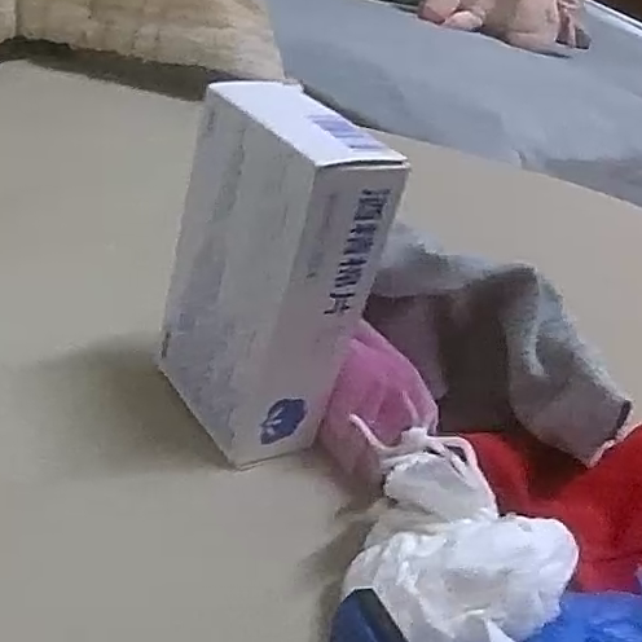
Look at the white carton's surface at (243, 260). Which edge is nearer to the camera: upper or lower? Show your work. Normal (right, down, forward): [-0.76, 0.14, -0.64]
Result: upper
